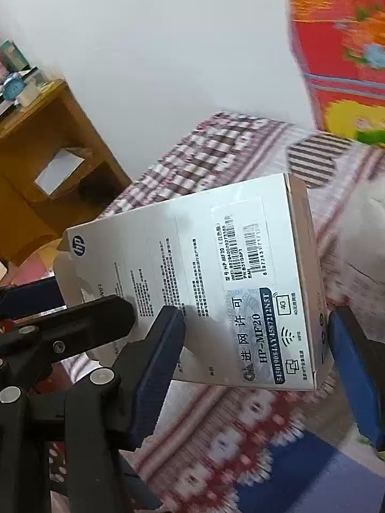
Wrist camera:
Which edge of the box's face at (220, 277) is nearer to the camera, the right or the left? right
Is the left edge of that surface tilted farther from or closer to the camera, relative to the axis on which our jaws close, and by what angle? farther by 24°
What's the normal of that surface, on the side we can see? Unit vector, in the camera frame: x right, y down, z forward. (-0.58, 0.06, -0.82)
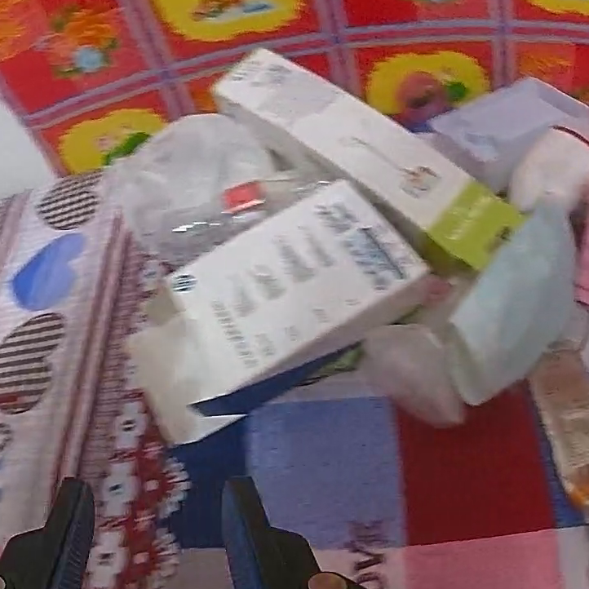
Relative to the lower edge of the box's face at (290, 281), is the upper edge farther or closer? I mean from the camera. farther
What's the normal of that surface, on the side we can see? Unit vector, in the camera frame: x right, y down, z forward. (-0.15, -0.47, -0.87)
